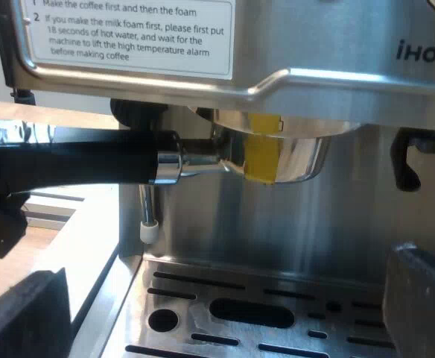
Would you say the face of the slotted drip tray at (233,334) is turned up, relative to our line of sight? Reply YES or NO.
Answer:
YES
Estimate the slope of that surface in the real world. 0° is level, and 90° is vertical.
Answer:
1°.
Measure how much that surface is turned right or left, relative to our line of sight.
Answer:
Right by 5°.
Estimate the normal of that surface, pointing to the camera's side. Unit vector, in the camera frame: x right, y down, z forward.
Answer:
[0.04, -0.87, -0.49]
